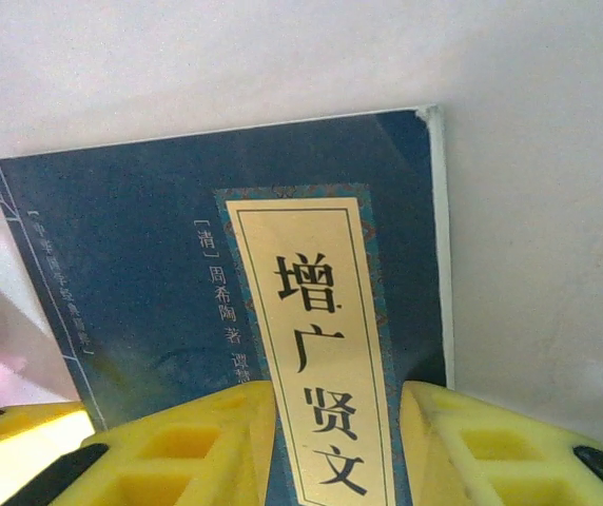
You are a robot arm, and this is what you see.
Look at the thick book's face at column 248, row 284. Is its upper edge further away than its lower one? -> no
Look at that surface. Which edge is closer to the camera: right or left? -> the right edge
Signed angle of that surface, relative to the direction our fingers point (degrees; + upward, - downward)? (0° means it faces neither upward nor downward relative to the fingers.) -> 2
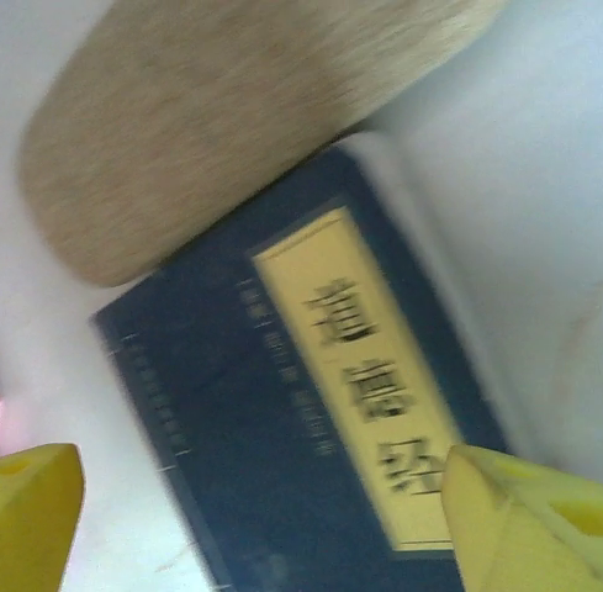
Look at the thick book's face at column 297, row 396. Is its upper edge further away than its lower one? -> no
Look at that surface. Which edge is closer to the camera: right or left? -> the right edge
